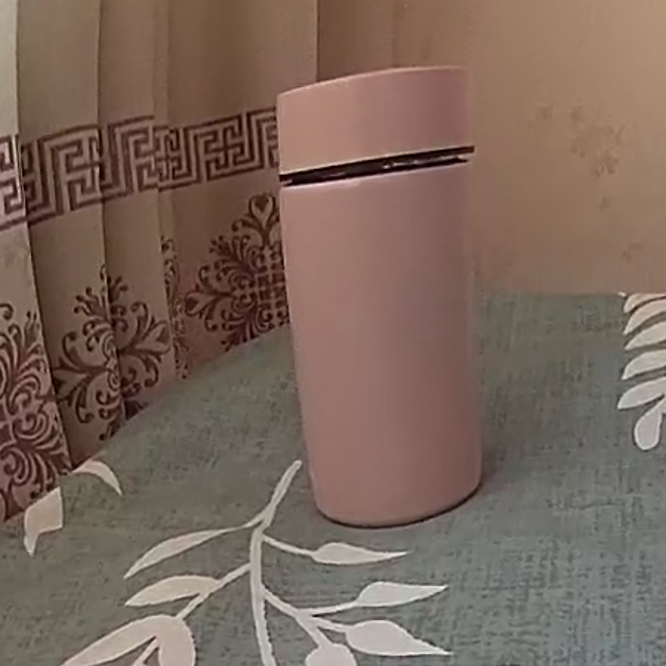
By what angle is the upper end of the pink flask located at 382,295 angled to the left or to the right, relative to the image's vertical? 5 deg left.
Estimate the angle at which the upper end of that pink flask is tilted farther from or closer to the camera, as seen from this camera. 13 deg closer.
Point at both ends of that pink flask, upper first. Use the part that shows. 369,71 and 409,523
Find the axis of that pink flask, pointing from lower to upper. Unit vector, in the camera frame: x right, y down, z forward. [-0.17, -0.95, -0.25]
